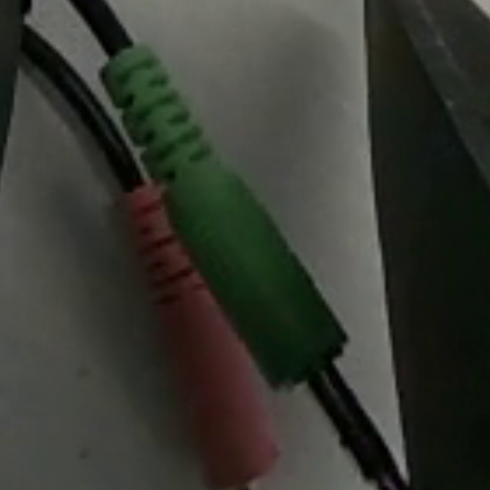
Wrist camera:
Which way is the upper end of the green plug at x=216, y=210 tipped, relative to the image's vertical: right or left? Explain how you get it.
Ends: upper x=117, y=54; lower x=320, y=375
Result: Left.
